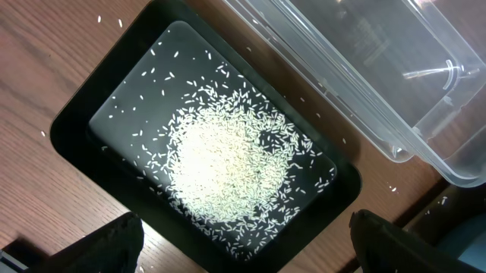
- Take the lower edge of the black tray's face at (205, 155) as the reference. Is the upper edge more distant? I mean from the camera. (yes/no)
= no
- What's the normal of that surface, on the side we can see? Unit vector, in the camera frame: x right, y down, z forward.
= [0.01, 0.18, -0.98]
